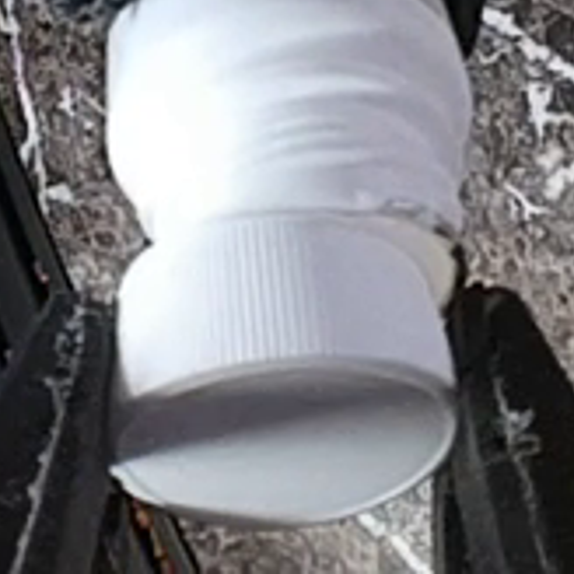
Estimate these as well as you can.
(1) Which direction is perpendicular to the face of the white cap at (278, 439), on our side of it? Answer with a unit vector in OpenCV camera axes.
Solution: [0.08, 0.81, -0.58]
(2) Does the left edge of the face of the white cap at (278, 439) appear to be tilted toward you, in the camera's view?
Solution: Yes
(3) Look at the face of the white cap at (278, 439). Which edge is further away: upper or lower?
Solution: Lower
